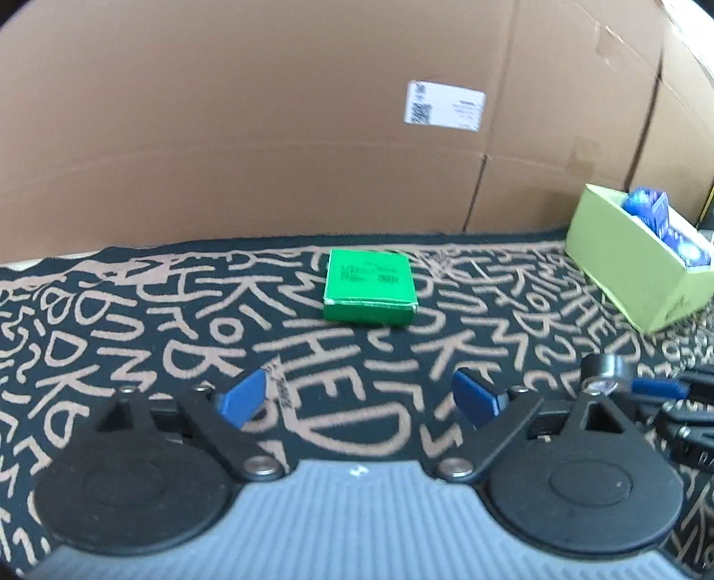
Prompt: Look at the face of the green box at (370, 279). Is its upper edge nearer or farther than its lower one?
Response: Farther

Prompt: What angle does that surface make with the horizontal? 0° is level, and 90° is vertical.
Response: 4 degrees

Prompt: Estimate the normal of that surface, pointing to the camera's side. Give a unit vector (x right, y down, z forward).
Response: [0.05, -0.76, -0.65]

